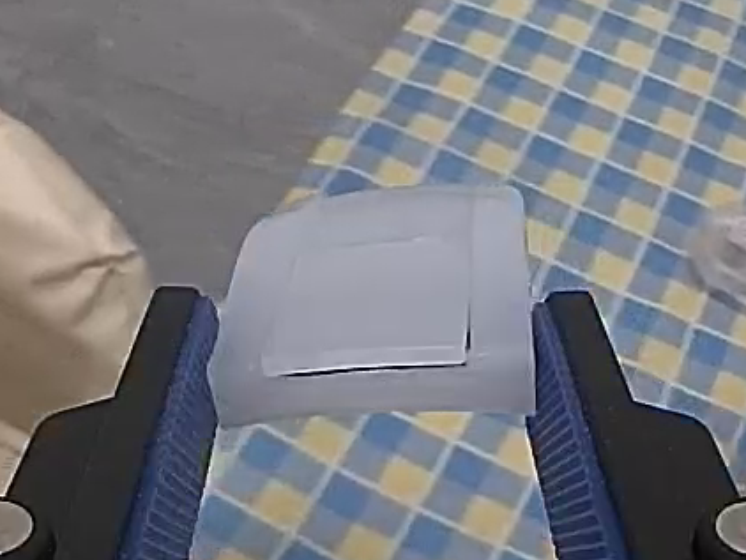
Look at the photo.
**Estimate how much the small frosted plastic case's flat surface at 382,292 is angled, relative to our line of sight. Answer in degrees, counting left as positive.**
1

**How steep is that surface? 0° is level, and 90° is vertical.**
6 degrees

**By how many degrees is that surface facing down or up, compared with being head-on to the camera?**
up by 32 degrees

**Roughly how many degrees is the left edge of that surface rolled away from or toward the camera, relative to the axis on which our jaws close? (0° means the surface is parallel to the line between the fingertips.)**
away from the camera by 3 degrees

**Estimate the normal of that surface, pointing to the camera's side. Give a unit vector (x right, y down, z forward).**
x=-0.02, y=-0.54, z=-0.84

